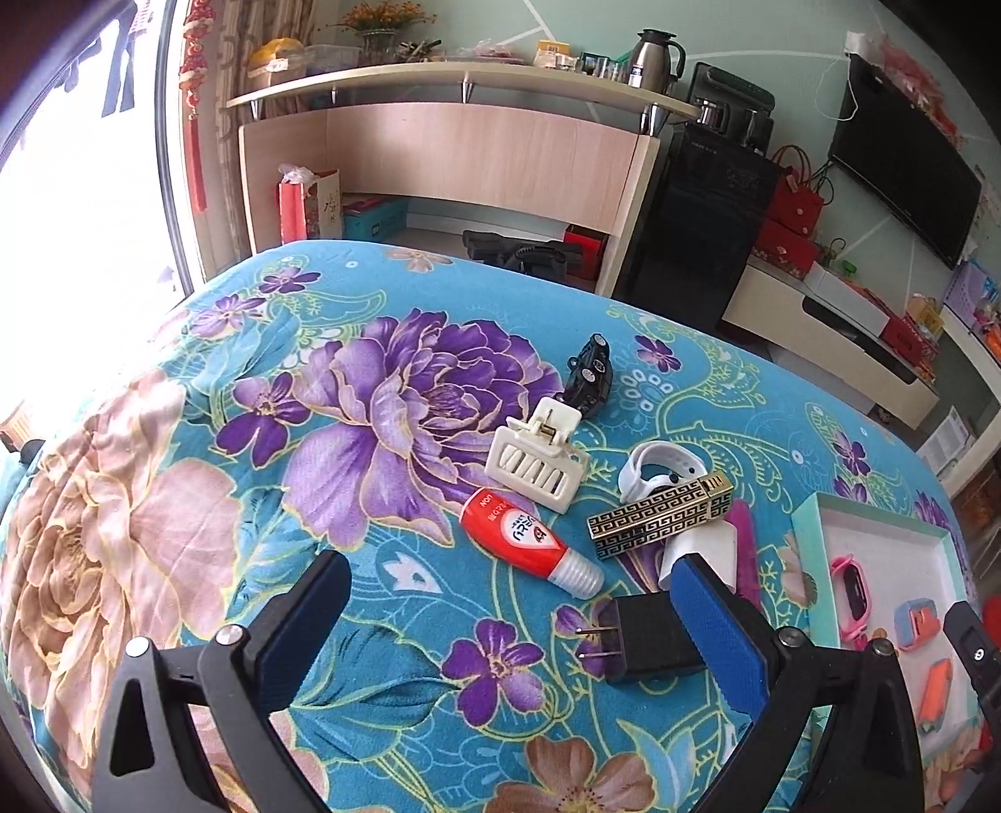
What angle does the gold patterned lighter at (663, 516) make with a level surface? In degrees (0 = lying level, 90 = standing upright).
26 degrees
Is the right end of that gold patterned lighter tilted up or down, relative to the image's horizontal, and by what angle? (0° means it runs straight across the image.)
up by 21 degrees
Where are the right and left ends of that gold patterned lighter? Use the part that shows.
(733, 487) and (591, 542)
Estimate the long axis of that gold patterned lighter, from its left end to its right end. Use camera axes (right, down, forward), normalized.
[0.94, -0.33, -0.10]
